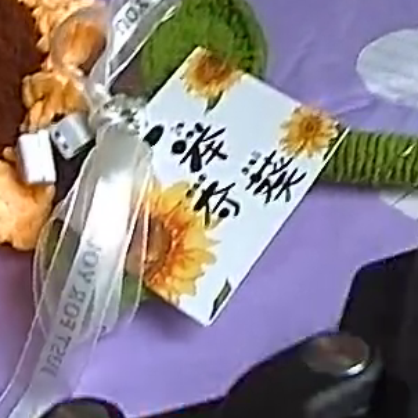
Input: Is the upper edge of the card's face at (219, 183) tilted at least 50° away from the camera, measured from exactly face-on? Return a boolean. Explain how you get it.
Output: Normal (right, down, forward): [-0.22, -0.43, -0.88]
Result: false
